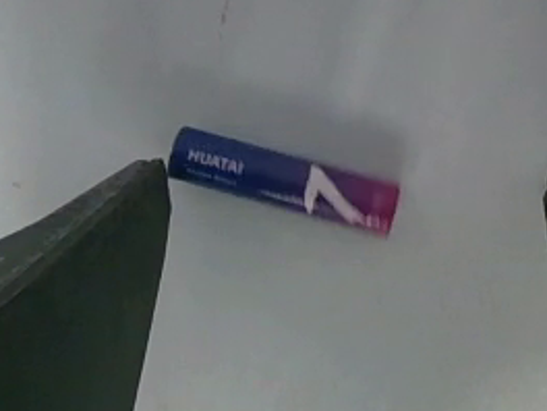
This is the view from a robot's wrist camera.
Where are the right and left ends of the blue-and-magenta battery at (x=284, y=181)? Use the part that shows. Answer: (x=394, y=214) and (x=171, y=147)
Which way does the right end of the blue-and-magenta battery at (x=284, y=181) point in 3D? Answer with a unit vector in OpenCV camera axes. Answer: [0.94, 0.29, -0.16]
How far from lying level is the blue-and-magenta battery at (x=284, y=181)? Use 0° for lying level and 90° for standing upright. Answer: 3°
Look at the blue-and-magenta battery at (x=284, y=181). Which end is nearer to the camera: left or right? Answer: right
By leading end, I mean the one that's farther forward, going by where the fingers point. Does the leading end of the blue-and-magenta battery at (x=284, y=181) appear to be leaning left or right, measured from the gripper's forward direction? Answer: left
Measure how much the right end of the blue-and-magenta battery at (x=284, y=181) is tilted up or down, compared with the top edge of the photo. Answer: down by 17°
